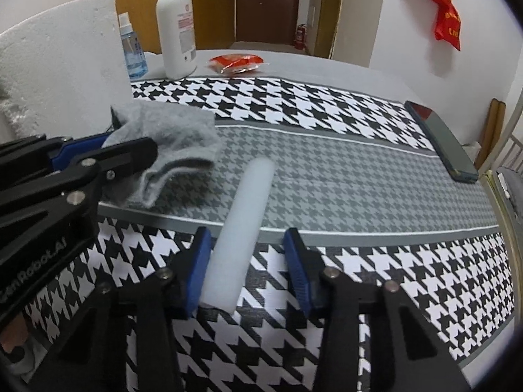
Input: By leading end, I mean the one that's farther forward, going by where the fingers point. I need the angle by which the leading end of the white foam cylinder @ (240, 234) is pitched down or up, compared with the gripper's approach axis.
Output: 37 degrees up
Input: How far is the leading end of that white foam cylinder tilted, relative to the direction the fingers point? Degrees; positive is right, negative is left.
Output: 19
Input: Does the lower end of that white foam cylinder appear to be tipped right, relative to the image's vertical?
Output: no
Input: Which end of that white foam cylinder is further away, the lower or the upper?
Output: upper
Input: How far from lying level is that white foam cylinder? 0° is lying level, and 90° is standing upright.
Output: 2 degrees
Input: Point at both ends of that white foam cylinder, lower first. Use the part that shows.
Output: (215, 310) and (264, 157)
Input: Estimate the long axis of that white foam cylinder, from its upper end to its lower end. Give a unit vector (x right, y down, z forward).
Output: (-0.22, 0.80, -0.55)
